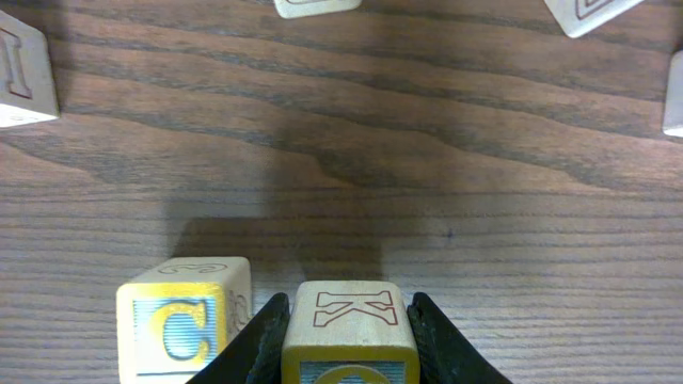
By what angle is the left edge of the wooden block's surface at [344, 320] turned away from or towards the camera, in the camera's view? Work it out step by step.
Normal (right, down, forward): [-0.02, -0.97, -0.24]
Result: away by 2 deg
